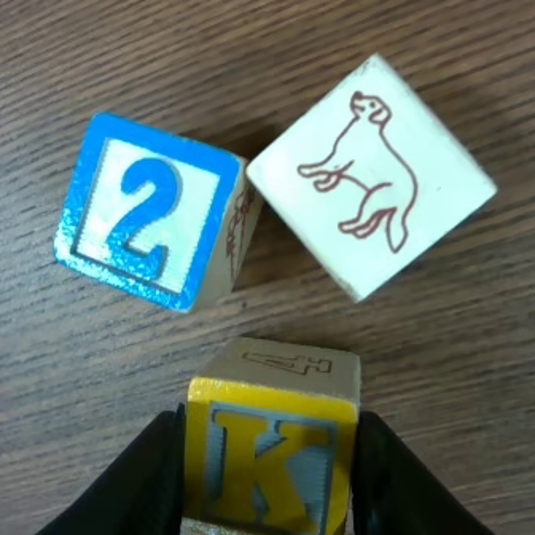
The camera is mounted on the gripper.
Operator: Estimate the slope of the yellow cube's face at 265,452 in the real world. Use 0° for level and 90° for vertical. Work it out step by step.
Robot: Normal (right, down, forward): (-0.17, 0.06, -0.98)
Up: (-0.19, 0.08, -0.98)
Result: 2 degrees.
